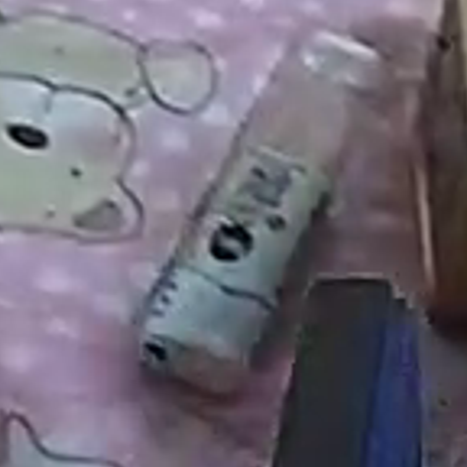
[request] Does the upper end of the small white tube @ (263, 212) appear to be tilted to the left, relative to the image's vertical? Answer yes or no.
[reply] No.
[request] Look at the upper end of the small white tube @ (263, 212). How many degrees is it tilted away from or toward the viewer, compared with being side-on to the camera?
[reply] Away by 46°.
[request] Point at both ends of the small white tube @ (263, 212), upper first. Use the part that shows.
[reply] (351, 35) and (176, 389)
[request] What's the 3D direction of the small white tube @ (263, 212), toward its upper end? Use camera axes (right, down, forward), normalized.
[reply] (0.32, -0.63, 0.70)
